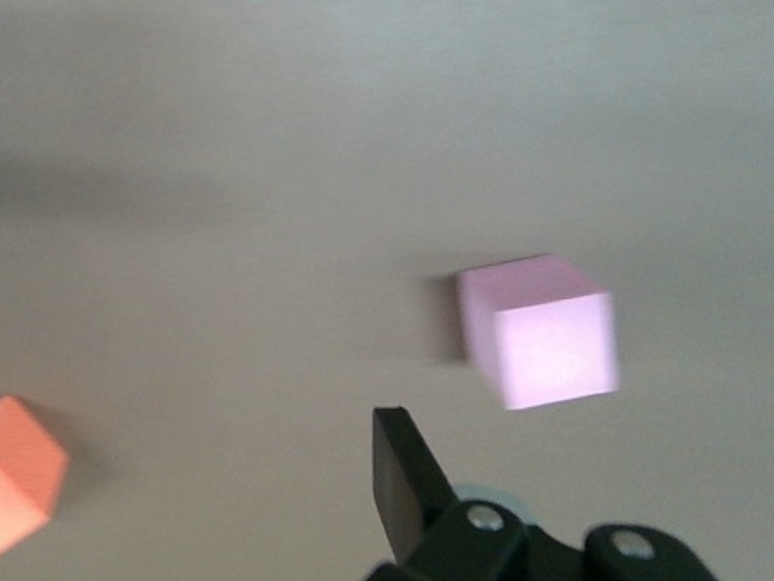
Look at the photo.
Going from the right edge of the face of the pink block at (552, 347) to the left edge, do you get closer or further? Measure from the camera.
Closer
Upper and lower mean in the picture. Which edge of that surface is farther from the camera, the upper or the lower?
Lower
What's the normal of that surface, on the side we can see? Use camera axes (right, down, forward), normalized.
x=0.25, y=0.35, z=-0.90
